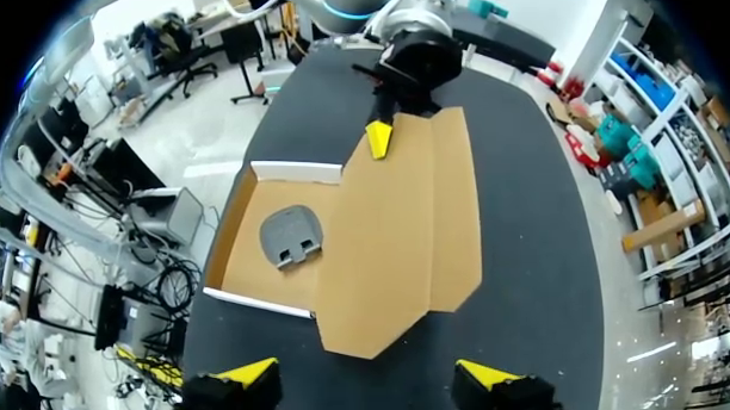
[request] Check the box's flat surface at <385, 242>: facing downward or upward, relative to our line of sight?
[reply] up
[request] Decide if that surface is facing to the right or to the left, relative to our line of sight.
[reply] left
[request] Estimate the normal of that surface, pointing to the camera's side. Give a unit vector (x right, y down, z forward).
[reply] x=-0.77, y=-0.39, z=-0.50
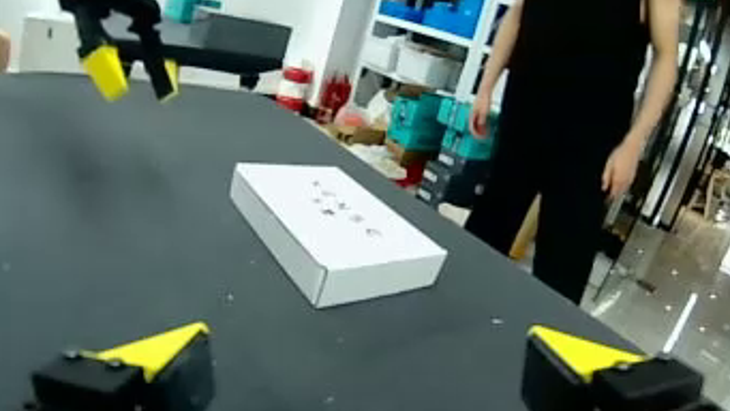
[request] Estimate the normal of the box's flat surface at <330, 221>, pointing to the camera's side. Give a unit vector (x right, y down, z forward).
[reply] x=0.27, y=-0.87, z=-0.41
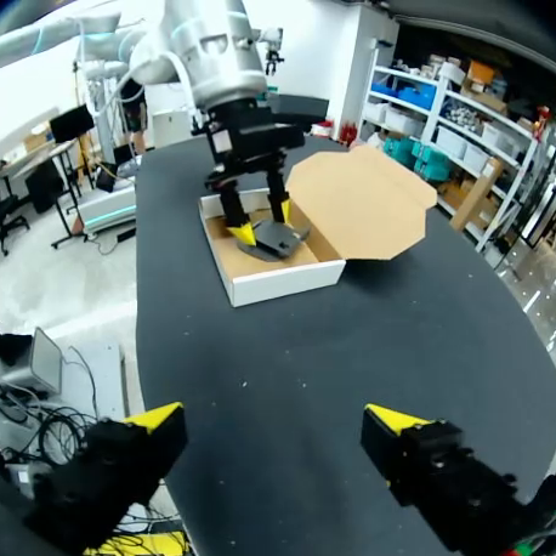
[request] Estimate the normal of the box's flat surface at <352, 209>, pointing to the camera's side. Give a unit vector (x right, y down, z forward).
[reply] x=-0.38, y=-0.47, z=-0.80
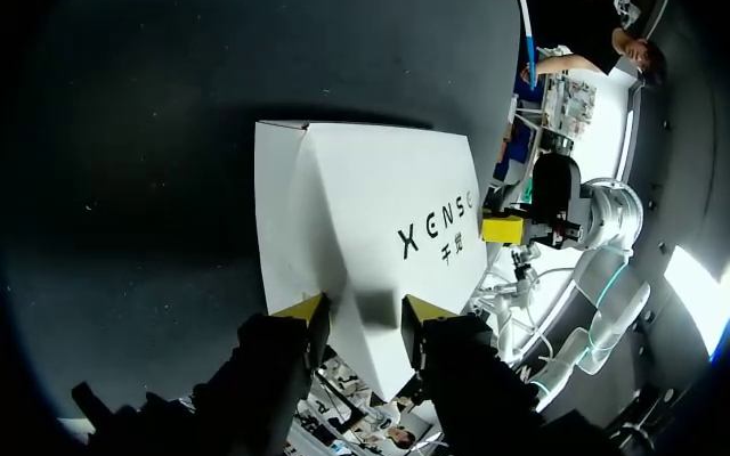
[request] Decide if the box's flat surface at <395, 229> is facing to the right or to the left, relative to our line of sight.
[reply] right
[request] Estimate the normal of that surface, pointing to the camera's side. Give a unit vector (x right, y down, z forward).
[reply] x=0.72, y=-0.01, z=-0.70
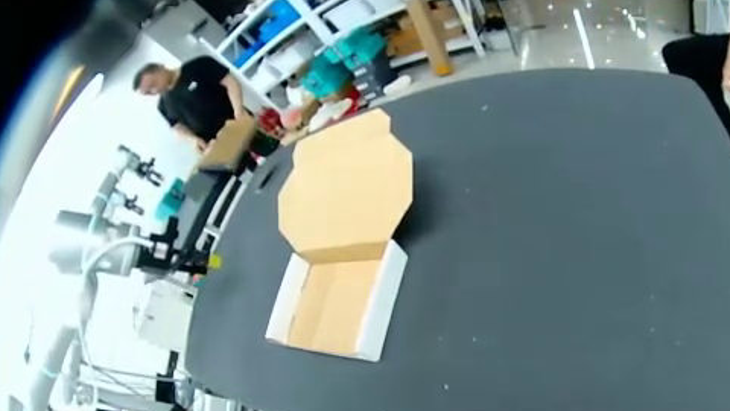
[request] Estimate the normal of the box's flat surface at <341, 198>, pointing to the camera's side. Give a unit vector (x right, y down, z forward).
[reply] x=-0.64, y=-0.08, z=-0.76
